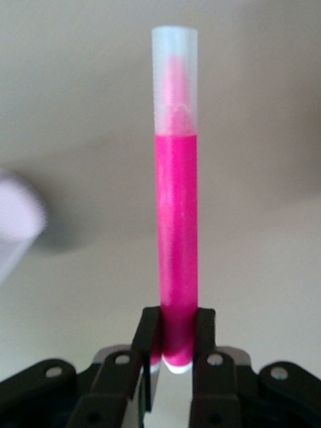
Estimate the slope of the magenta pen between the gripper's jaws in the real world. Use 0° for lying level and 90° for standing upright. 23 deg.
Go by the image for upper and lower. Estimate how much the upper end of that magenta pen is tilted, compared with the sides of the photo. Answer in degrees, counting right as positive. -1
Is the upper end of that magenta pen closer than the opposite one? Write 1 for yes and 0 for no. 1
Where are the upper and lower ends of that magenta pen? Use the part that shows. <174, 26> and <179, 373>
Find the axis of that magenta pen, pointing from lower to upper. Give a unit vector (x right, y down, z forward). [-0.03, -0.95, -0.30]
